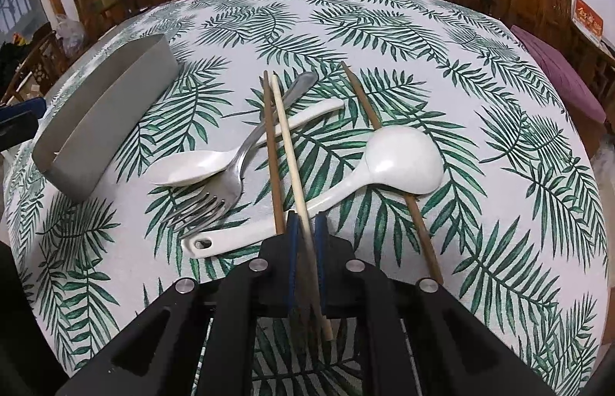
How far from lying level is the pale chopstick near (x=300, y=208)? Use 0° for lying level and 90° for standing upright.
3°
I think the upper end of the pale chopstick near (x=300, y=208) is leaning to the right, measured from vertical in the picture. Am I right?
no
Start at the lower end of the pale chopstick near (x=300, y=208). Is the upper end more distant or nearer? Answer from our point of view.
more distant
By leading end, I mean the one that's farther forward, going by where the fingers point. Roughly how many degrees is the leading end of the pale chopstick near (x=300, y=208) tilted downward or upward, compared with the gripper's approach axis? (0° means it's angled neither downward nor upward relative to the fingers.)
upward by 42°
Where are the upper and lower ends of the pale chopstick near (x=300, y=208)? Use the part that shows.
(x=276, y=73) and (x=327, y=341)
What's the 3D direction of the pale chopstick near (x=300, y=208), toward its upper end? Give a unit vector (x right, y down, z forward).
x=-0.19, y=-0.89, z=0.41
